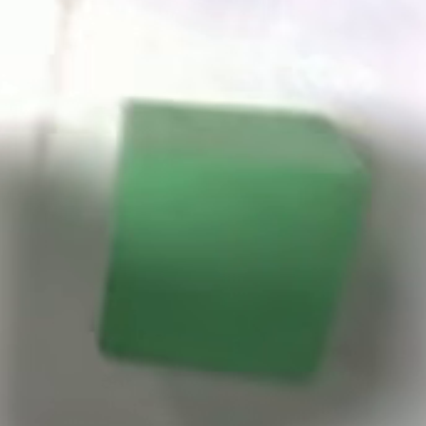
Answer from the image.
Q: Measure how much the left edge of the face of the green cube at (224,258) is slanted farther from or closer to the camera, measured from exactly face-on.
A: 6 deg closer to the camera
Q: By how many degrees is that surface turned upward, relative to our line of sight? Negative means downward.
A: -18
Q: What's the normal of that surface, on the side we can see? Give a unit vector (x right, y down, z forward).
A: (0.09, 0.27, -0.96)
